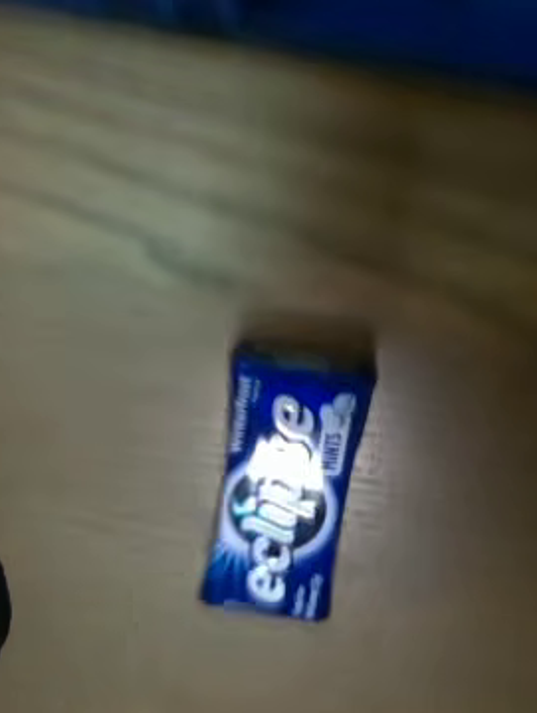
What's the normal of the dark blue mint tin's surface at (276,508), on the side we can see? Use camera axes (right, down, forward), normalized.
x=-0.11, y=0.20, z=-0.97
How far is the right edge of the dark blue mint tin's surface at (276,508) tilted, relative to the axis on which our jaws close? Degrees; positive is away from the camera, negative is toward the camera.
-2
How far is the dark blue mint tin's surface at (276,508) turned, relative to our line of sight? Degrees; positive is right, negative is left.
-6
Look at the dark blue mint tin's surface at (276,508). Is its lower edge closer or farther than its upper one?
Farther.
